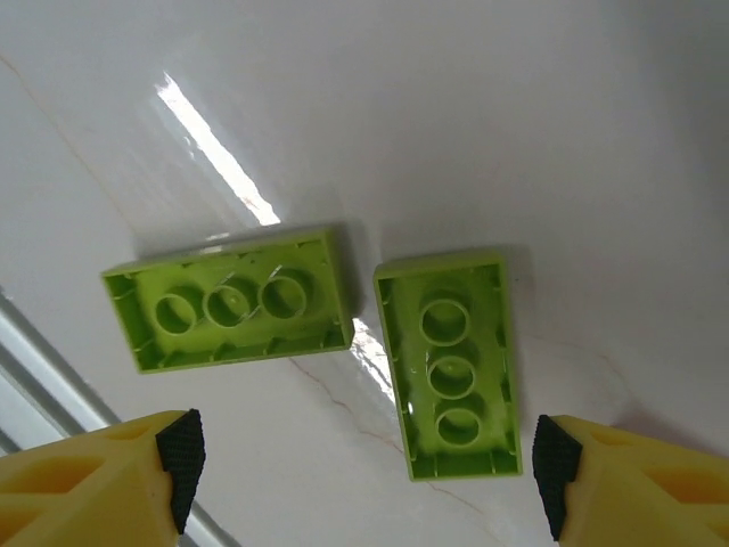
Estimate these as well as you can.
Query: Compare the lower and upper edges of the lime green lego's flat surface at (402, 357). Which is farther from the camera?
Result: The lower edge.
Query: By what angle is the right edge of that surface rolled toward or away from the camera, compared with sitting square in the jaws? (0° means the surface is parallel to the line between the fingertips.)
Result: 6° toward the camera.
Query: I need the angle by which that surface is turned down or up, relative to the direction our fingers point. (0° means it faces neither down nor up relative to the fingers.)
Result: 8° up.
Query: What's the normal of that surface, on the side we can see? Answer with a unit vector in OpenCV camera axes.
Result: x=-0.11, y=0.32, z=-0.94
